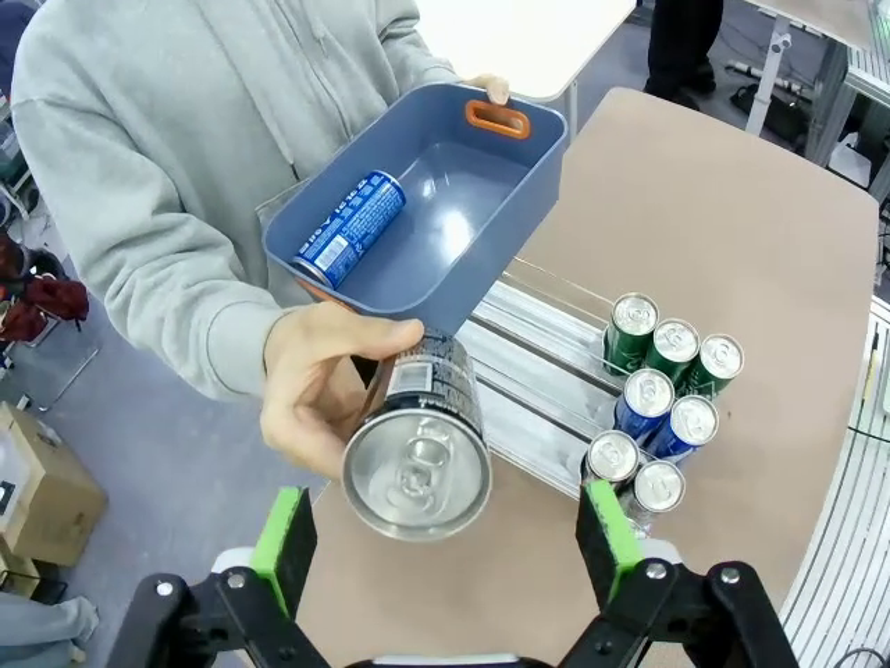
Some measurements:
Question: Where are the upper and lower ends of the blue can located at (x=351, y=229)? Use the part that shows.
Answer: (x=394, y=179) and (x=310, y=280)

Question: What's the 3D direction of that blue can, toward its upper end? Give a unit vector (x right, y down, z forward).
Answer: x=0.53, y=-0.79, z=0.32

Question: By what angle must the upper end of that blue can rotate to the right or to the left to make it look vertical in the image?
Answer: Turn it left by 40 deg

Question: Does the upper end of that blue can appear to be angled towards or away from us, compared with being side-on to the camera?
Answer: Away

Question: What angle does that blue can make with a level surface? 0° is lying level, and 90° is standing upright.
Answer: 1 deg

